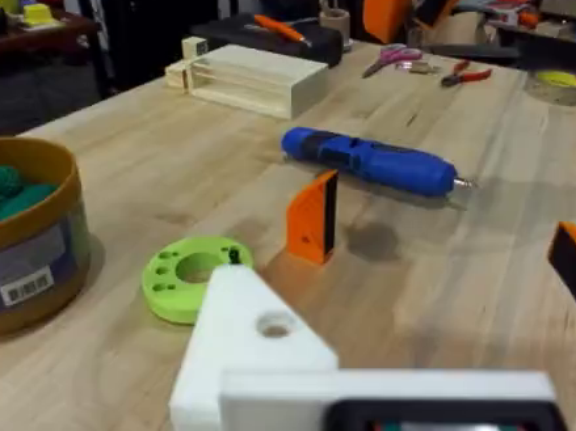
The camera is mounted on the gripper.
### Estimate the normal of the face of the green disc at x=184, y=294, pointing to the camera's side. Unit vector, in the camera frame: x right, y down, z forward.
(-0.01, -0.81, -0.58)

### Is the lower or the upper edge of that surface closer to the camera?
lower

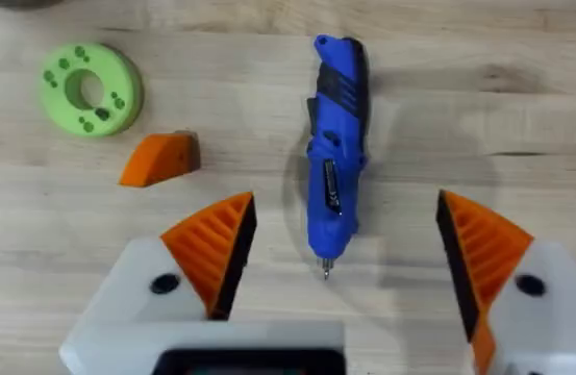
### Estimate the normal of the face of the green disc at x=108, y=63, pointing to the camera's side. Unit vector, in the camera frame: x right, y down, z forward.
(-0.15, 0.17, -0.97)

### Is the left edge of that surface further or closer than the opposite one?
further

